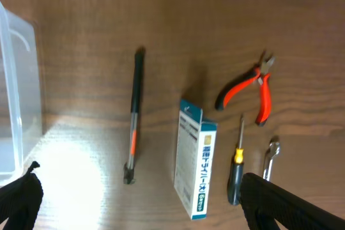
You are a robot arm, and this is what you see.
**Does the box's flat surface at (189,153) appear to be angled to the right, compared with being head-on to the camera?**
nope

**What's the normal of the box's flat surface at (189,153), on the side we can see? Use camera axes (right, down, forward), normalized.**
(-0.95, 0.02, -0.30)

